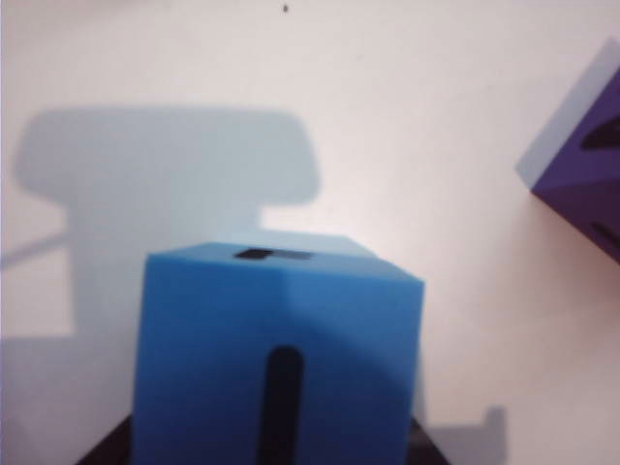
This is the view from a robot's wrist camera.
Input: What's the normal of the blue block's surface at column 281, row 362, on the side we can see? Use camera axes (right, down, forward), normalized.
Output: [0.03, 0.00, -1.00]
